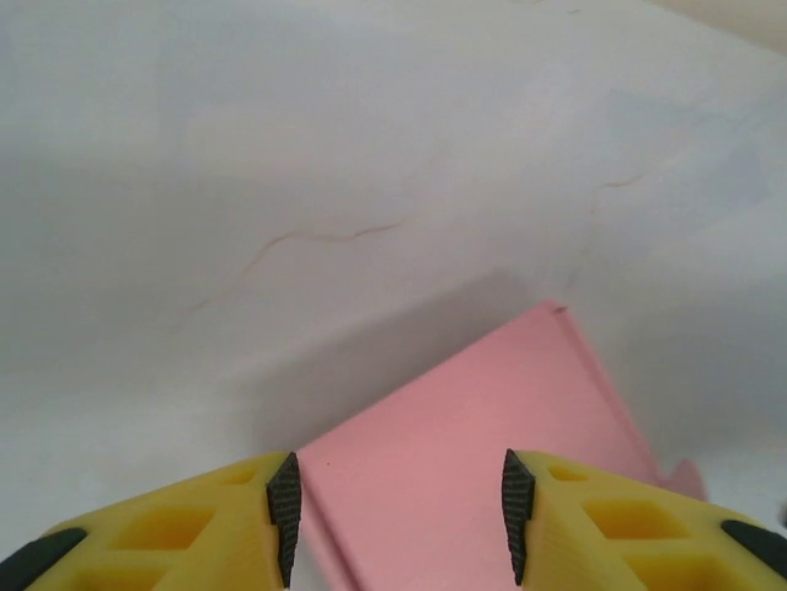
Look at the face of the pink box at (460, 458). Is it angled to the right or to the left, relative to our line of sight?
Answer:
right
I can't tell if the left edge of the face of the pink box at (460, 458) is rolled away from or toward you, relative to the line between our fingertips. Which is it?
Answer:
toward
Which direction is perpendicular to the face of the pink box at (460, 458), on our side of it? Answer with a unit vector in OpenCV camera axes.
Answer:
x=0.41, y=-0.32, z=-0.85
